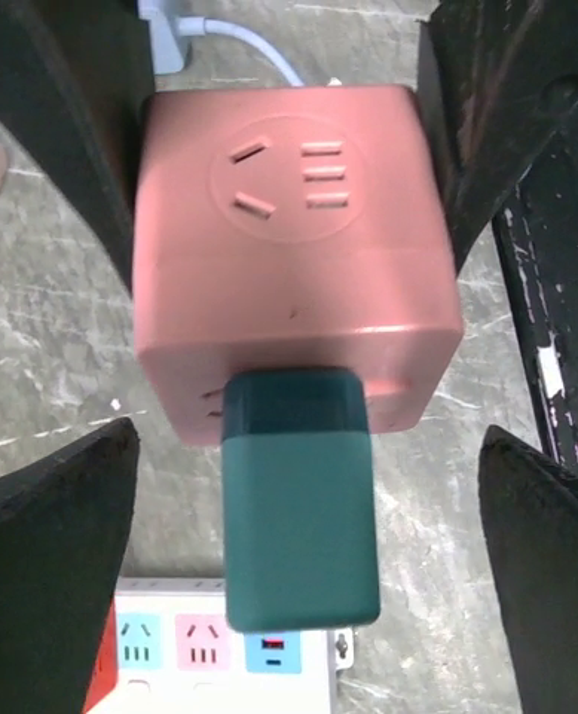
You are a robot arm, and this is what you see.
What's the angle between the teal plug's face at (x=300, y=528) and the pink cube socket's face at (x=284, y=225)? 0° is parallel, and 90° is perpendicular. 3 degrees
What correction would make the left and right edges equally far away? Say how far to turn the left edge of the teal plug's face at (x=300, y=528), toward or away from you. turn it away from me by 1 degree
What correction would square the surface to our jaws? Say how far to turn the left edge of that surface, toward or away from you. turn it away from me by 3 degrees
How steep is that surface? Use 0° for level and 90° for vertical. 22 degrees
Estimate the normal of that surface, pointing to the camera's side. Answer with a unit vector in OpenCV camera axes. (-0.01, -0.33, -0.94)
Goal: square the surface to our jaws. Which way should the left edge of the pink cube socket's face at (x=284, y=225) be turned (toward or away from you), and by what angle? turn it away from me by 2 degrees
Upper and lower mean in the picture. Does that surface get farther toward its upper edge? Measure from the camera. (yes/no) yes
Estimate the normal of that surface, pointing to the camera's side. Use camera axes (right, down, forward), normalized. (-0.03, -0.37, -0.93)
